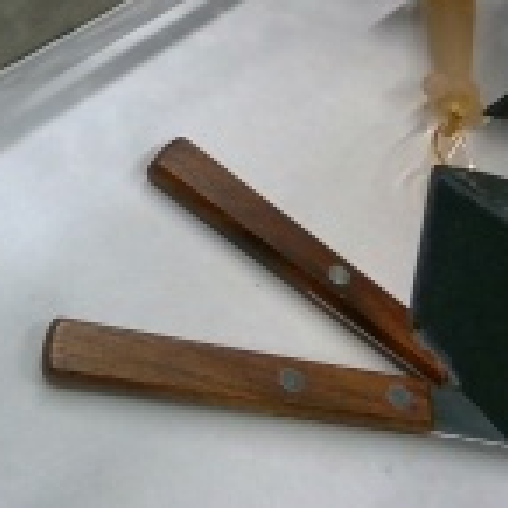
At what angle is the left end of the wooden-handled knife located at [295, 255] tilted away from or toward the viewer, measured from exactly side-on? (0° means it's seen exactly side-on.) 0 degrees
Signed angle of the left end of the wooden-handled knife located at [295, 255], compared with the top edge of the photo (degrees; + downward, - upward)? -37
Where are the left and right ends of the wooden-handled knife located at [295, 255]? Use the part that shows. [158, 152] and [450, 371]
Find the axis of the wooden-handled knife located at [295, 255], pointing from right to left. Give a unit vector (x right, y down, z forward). x=-0.79, y=-0.61, z=0.04
